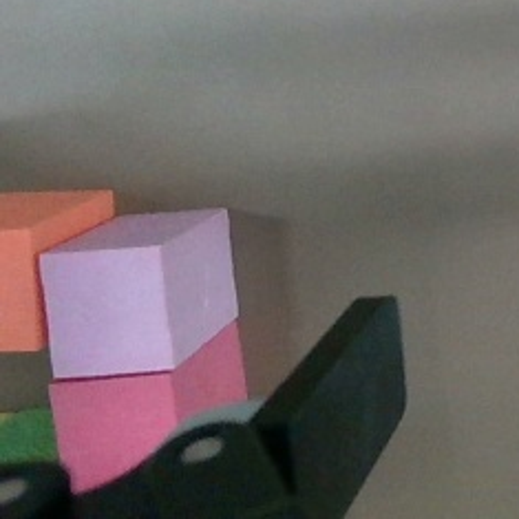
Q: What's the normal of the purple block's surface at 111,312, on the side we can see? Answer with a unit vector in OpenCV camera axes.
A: x=-0.43, y=0.35, z=-0.84
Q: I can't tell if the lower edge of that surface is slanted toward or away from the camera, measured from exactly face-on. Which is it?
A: Away.
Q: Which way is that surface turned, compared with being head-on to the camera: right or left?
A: Left.
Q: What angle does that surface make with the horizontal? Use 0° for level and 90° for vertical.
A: 1°.
